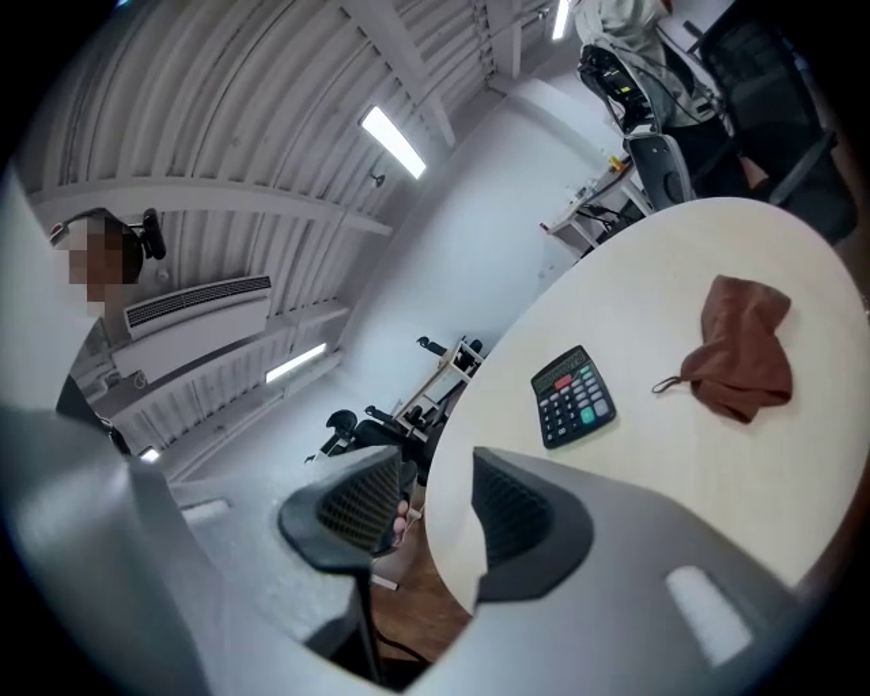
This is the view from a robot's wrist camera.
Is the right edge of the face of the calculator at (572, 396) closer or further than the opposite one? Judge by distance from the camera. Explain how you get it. Normal (right, down, forward): [-0.81, -0.55, -0.23]
Result: Closer.
